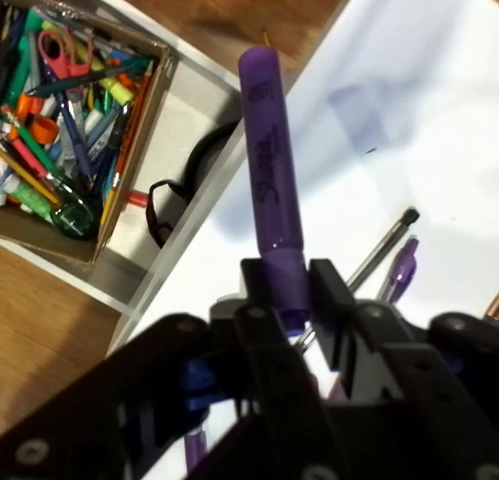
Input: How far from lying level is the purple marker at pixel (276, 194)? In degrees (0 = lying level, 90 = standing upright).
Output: 35 degrees
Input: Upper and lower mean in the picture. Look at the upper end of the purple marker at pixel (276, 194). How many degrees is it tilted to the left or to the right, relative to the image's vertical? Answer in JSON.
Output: {"direction": "left", "degrees": 7}
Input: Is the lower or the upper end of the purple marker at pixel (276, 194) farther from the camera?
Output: upper
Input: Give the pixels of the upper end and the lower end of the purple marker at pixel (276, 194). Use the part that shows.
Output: (258, 46) and (293, 335)
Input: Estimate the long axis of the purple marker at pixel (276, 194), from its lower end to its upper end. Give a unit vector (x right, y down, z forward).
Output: (-0.09, -0.93, 0.35)
